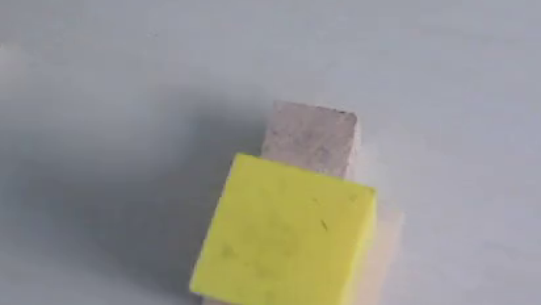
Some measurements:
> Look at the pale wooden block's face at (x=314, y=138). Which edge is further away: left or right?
Left
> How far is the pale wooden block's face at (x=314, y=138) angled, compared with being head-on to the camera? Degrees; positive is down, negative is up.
-16
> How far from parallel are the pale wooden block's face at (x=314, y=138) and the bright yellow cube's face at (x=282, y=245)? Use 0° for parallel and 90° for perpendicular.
6°
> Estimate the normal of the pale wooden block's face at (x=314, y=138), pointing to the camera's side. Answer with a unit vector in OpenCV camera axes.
x=-0.26, y=-0.26, z=-0.93
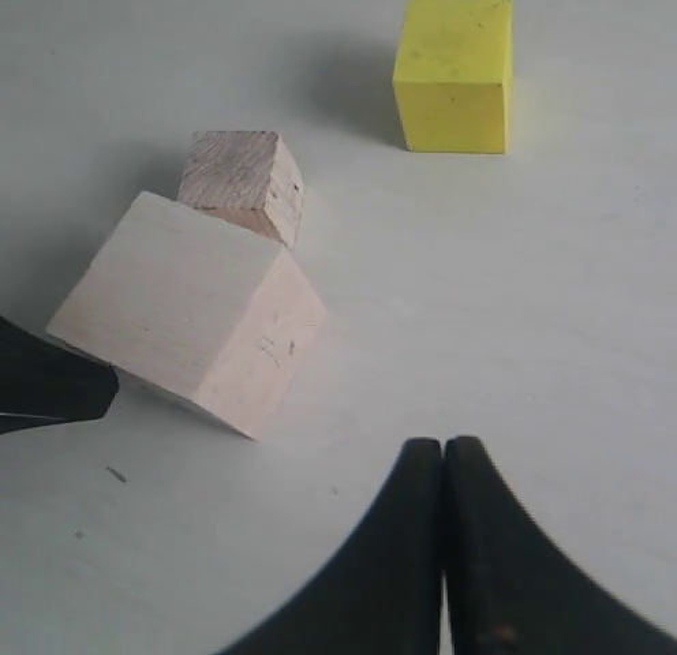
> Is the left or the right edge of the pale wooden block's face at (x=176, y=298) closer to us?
Right
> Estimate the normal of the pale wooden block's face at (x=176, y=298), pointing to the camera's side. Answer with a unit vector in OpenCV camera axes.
x=-0.23, y=-0.33, z=-0.91
